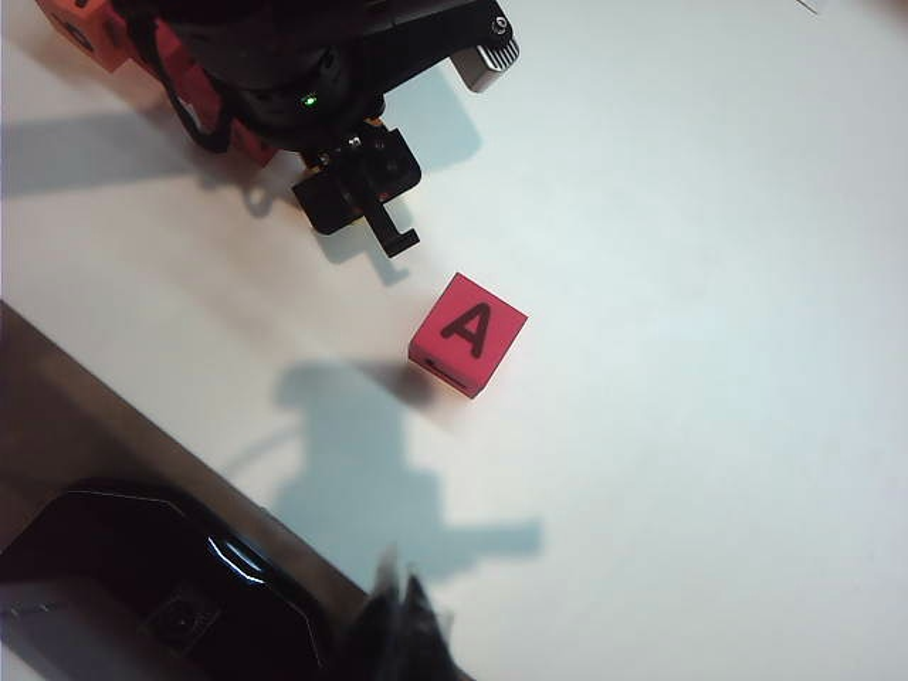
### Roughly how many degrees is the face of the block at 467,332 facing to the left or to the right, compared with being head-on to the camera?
Right by 8°

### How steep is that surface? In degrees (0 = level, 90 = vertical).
1°

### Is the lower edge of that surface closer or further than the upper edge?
Closer

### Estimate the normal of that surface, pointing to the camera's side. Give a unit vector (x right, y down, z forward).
x=0.12, y=-0.21, z=-0.97

